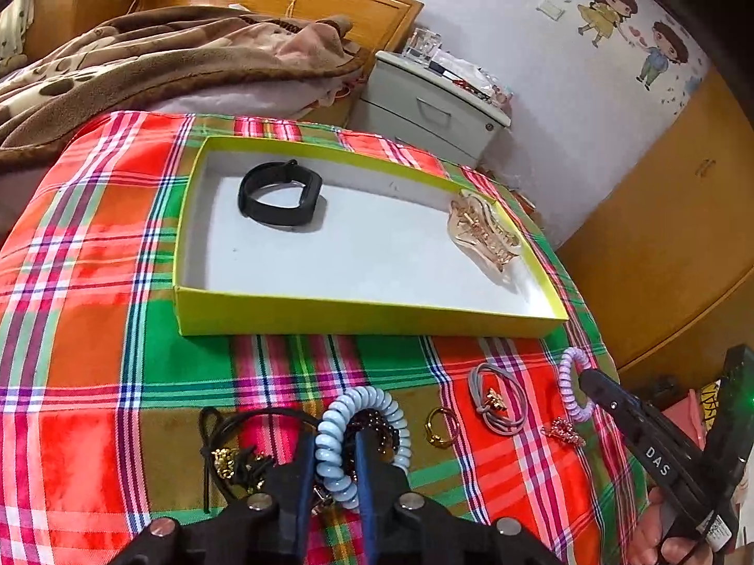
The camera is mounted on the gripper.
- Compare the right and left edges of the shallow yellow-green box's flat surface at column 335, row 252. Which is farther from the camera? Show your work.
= Normal (right, down, forward): (0.42, -0.62, -0.66)
Result: right
